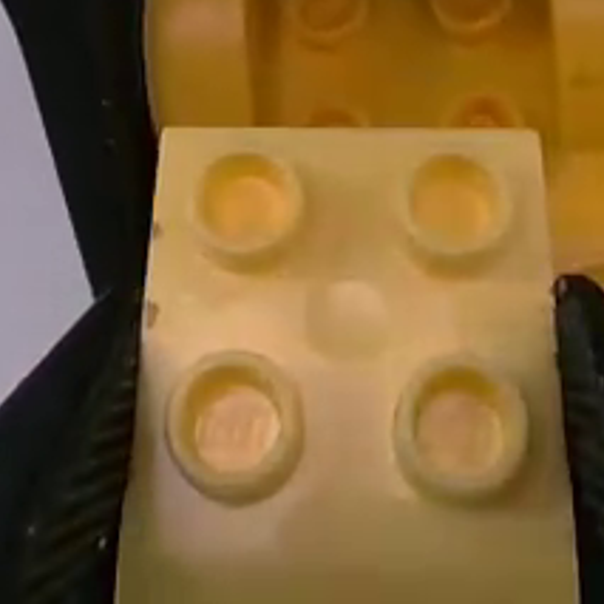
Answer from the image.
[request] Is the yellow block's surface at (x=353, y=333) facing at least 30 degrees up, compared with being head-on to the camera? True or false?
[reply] False
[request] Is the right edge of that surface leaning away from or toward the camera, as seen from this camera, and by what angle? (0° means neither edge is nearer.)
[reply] 0 degrees
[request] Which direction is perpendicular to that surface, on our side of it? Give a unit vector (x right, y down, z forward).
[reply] x=-0.04, y=-0.25, z=-0.97
